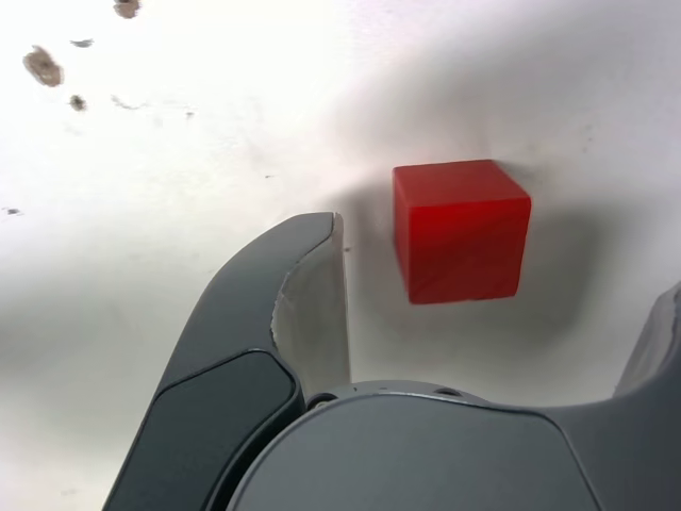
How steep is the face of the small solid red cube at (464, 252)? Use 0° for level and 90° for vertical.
2°.

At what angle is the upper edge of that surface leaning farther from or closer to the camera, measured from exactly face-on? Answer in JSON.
{"direction": "closer", "degrees": 30}

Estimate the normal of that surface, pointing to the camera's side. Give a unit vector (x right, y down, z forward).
(0.02, 0.48, -0.88)

